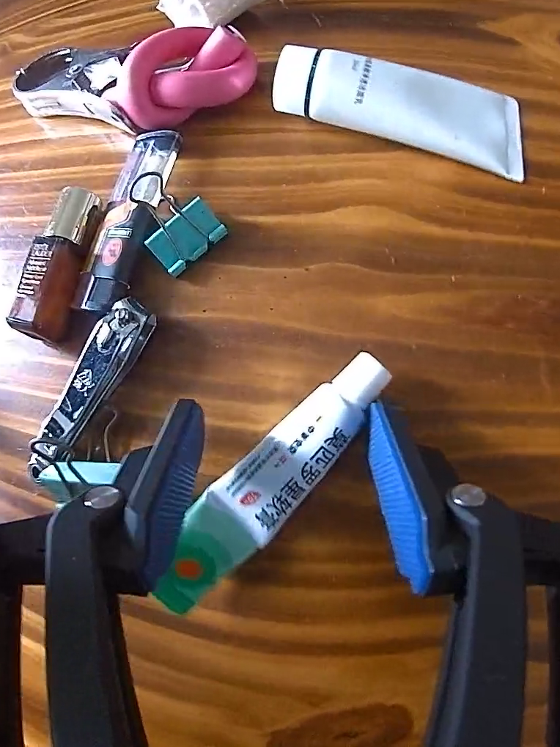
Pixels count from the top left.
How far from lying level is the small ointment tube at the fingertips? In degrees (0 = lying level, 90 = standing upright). 14 deg
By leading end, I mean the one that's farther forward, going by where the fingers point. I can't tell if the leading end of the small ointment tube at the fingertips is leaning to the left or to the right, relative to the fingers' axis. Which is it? right
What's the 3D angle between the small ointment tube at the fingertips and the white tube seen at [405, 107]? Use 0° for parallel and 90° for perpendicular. 60 deg
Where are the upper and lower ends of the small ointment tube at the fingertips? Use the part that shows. [375, 358] and [157, 600]
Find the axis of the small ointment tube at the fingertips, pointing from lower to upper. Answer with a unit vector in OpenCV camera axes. x=0.65, y=-0.71, z=0.28
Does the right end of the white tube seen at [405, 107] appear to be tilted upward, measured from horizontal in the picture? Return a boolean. false
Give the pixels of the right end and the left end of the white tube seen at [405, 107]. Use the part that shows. [533, 150] and [273, 77]
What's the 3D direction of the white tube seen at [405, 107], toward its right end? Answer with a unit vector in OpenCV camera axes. x=0.98, y=0.21, z=0.04
